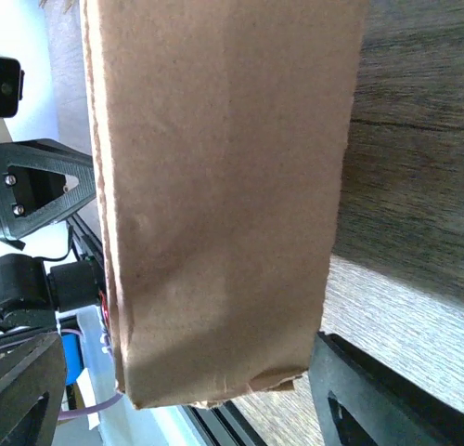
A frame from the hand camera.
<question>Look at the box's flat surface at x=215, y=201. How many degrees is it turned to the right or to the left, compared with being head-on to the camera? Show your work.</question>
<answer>Normal (right, down, forward): x=0.32, y=0.33, z=-0.89
Result: to the right by 17°</answer>
